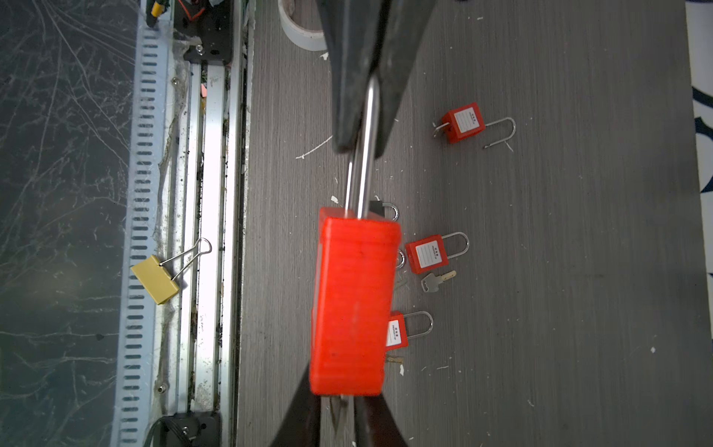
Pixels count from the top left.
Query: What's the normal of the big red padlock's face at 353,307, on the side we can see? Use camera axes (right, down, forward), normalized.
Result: [0.16, 0.13, -0.98]
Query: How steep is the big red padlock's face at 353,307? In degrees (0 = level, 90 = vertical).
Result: 12 degrees.
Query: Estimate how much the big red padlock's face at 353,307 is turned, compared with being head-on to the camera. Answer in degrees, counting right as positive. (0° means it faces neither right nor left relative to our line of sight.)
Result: 9
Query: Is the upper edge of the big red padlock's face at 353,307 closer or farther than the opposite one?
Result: Closer.
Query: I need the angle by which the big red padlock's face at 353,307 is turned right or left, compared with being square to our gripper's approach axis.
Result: 5 degrees right.
